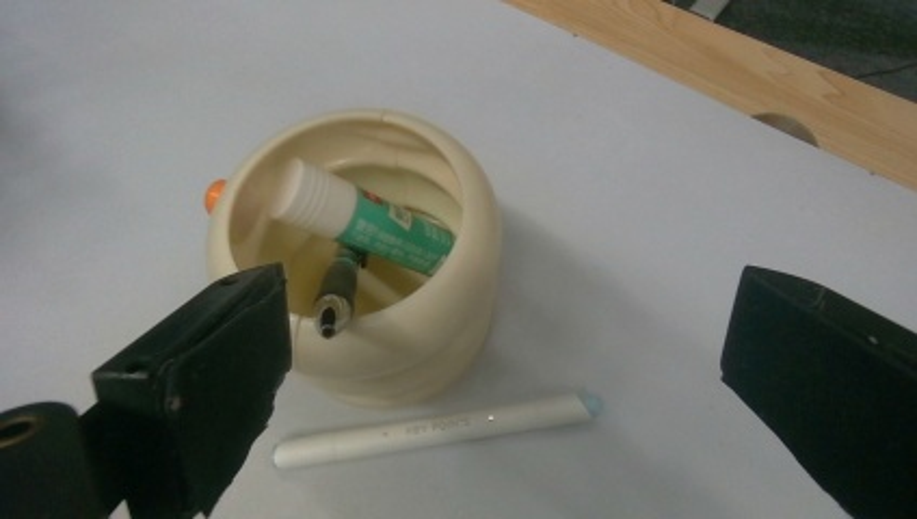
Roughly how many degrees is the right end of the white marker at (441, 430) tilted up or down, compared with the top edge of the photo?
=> 9 deg up.
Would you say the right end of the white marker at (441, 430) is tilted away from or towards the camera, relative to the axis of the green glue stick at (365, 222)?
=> Towards.
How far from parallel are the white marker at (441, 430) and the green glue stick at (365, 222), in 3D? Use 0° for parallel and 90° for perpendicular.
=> 47 deg.
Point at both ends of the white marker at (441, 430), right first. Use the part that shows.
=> (601, 405) and (273, 456)
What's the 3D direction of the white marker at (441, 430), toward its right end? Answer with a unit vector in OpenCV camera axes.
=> x=0.99, y=-0.14, z=0.04
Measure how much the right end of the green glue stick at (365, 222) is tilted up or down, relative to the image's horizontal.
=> 23 deg down.
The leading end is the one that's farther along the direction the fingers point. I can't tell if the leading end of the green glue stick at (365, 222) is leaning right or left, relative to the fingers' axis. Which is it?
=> Right.
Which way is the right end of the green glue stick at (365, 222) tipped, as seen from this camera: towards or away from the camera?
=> Away.
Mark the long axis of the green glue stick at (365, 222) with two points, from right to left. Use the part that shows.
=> (447, 257) and (277, 184)
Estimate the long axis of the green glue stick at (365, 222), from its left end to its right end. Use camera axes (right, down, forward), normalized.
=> x=0.71, y=0.31, z=0.64
